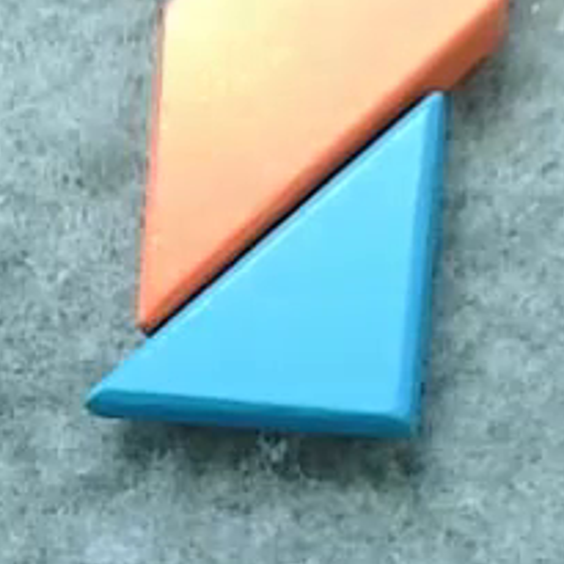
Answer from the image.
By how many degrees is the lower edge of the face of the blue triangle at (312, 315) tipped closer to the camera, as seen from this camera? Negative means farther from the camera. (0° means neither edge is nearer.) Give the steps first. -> Normal (right, down, forward): [-0.14, -0.34, -0.93]
Result: 19
